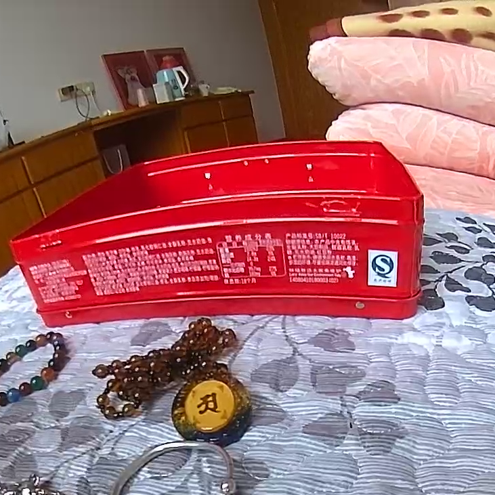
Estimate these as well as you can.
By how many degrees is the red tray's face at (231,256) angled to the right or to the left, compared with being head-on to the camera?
To the left by 14°
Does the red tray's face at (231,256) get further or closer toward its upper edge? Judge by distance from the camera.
Closer
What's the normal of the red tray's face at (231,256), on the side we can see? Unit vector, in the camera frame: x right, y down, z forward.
x=-0.19, y=0.37, z=-0.91
